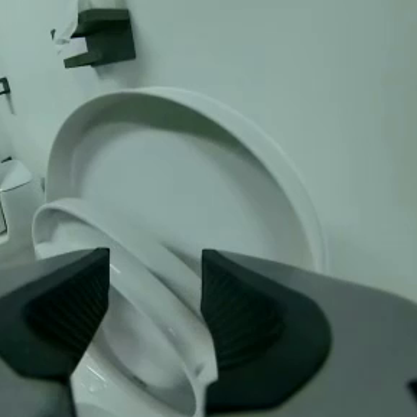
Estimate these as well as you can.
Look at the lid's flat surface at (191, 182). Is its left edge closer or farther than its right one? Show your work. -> Normal (right, down, forward): (-0.43, 0.45, -0.79)
Result: Farther.
